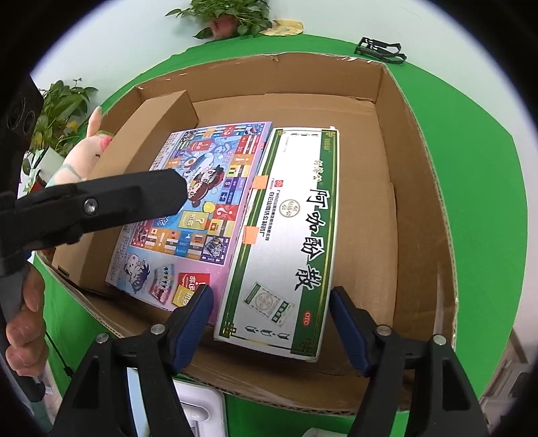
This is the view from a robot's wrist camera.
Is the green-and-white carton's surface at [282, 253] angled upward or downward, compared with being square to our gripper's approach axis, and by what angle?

39° up.

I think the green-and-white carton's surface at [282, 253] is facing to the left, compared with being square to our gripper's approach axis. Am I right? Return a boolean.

True

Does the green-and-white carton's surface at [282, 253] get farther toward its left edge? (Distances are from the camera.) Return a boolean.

True

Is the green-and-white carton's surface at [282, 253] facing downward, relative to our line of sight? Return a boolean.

False

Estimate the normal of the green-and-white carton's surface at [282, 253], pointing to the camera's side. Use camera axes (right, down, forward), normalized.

(-0.21, -0.48, -0.85)

